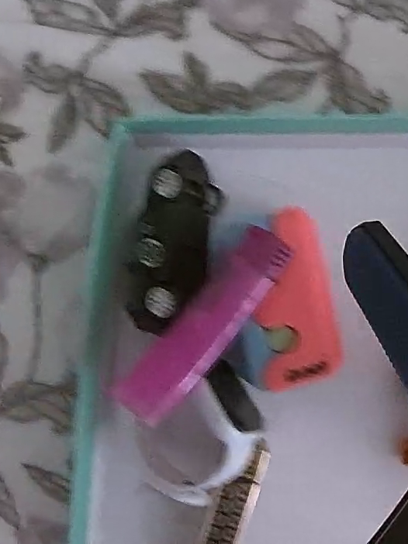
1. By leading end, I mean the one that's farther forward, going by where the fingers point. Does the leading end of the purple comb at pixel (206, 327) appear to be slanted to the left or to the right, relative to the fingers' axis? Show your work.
Ends: upper (274, 235); lower (132, 414)
Axis, lower to upper (right, down, forward): [0.59, -0.79, 0.18]
Fingers: [-0.12, -0.61, 0.78]
Result: To the right.
